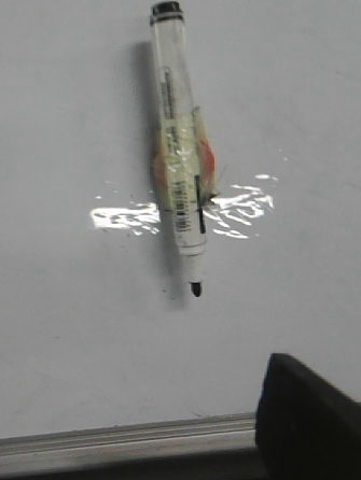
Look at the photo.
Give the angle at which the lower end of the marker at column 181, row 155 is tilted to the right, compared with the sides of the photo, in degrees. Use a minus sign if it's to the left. 6
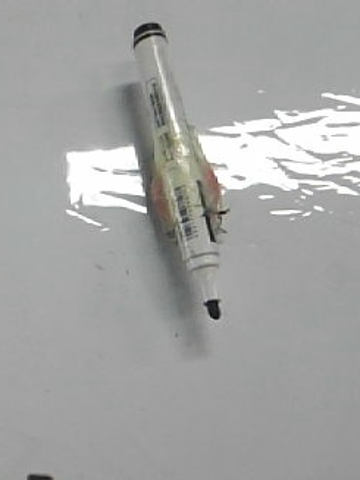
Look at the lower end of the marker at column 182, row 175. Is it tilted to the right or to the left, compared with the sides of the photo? Right
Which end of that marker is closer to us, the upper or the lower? Lower
